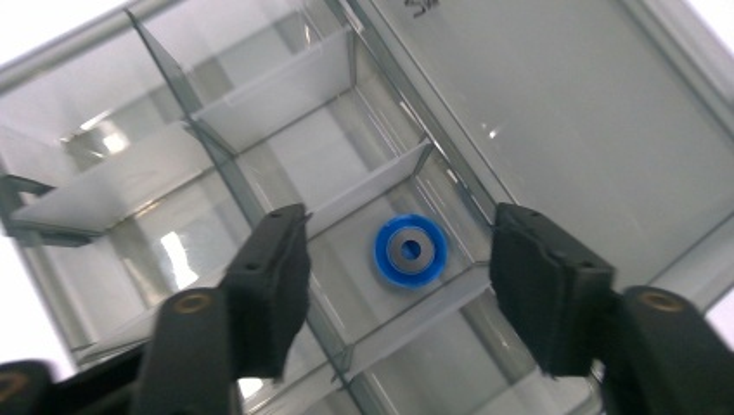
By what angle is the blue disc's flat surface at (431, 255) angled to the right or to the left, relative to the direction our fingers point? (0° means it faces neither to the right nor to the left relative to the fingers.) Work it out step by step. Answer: Normal (right, down, forward): (-0.02, -0.16, -0.99)
Fingers: (-0.01, -0.29, 0.96)
Result: 2 degrees left
